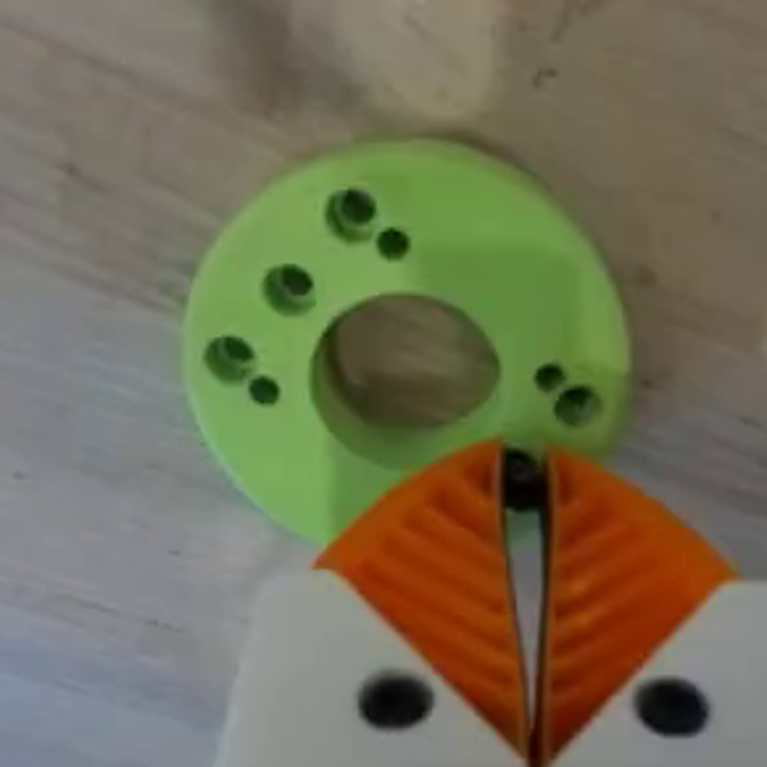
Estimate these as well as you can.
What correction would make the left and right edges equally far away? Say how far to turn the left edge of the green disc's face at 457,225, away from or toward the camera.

Turn it 1° toward the camera

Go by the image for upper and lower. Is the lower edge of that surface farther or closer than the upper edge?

Farther

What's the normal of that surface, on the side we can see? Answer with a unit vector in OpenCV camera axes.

x=-0.08, y=0.41, z=-0.91

